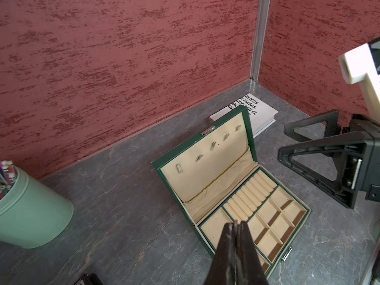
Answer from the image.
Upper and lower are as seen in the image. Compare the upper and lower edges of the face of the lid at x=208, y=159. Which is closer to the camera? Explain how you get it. Normal (right, down, forward): x=0.47, y=0.30, z=-0.83
Result: Upper.
